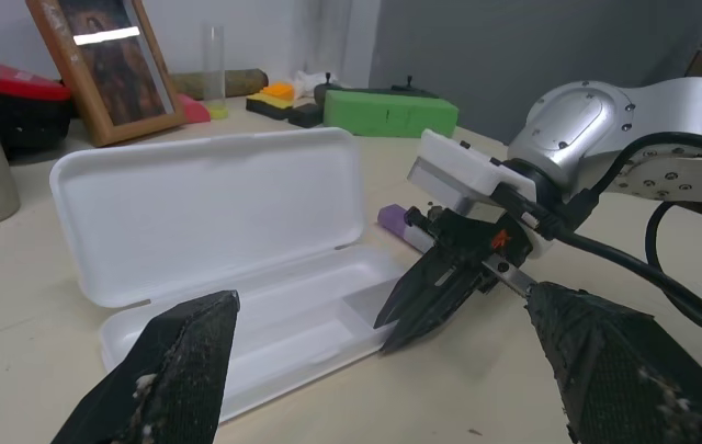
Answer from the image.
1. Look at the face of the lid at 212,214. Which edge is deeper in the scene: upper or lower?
Lower.
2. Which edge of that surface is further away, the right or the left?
Right.
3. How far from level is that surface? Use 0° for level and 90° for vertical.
74°.
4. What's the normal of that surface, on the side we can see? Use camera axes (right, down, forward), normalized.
x=0.63, y=0.17, z=-0.76
